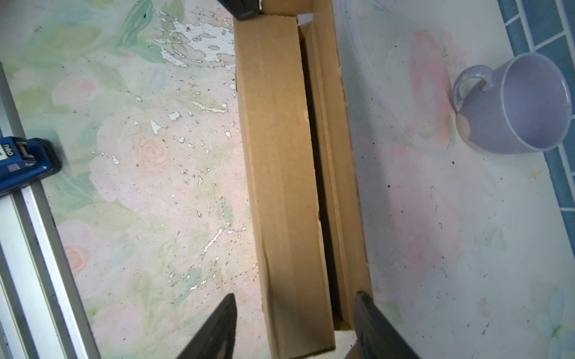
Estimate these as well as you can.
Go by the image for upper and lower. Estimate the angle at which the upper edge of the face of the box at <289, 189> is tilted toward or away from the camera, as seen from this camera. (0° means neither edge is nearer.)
Away by 2°
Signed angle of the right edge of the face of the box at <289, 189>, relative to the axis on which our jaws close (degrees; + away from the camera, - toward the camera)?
7
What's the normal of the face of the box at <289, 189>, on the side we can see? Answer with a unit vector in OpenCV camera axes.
[0.10, -0.07, -0.99]
